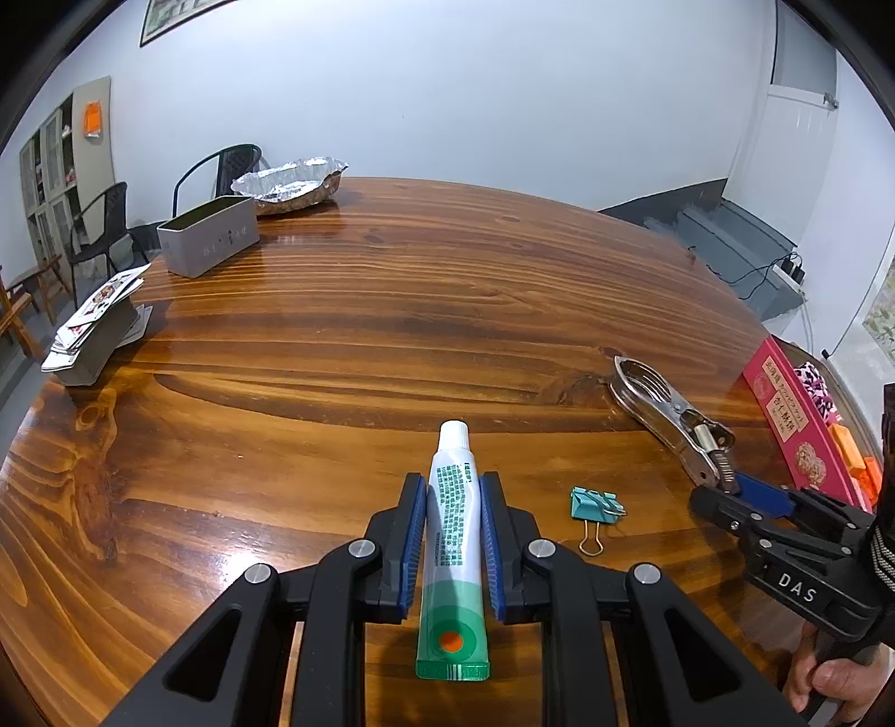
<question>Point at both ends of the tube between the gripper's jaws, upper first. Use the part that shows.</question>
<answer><454, 420> and <451, 681></answer>
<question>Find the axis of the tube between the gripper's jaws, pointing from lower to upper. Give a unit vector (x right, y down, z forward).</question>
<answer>(0.02, -0.57, 0.82)</answer>
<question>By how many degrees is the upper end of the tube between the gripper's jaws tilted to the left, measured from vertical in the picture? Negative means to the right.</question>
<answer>-1</answer>
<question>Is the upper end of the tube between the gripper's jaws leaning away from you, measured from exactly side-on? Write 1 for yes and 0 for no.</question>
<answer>1</answer>
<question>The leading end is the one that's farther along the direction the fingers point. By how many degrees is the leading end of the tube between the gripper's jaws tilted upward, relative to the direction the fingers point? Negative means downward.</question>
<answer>24</answer>
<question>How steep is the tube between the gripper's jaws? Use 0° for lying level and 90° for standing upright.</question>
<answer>7 degrees.</answer>
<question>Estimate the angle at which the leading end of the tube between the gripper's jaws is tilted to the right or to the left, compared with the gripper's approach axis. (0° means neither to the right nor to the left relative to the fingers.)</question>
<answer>1 degree to the right.</answer>
